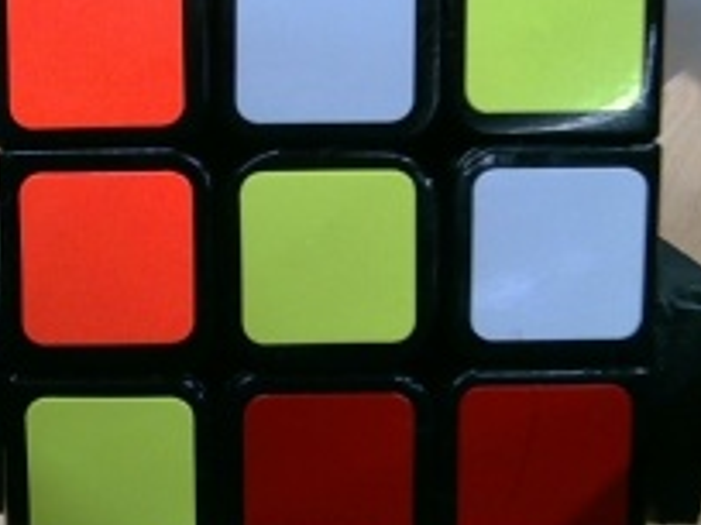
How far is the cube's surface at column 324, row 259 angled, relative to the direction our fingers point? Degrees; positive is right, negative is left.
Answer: -4
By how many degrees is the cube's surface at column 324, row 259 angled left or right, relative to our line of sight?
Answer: Right by 5 degrees
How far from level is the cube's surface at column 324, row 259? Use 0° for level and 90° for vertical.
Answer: 62 degrees
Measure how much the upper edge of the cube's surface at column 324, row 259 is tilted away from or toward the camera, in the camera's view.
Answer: Toward by 13 degrees
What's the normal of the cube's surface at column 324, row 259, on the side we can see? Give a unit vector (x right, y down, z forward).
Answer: [0.11, 0.23, -0.97]
